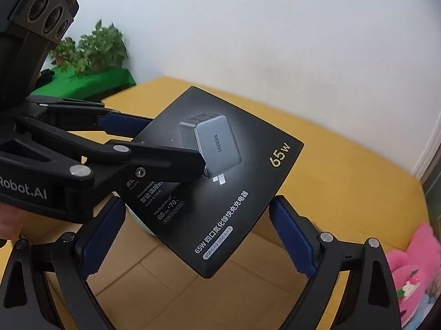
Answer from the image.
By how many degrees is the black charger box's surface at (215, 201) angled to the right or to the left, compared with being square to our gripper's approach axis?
To the left by 2 degrees.
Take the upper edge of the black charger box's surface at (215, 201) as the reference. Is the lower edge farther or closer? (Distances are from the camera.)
Closer.
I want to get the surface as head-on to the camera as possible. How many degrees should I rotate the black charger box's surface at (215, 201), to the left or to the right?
Turn it to the left by 4 degrees.
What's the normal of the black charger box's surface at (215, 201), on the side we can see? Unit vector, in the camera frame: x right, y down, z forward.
(0.09, -0.41, -0.91)
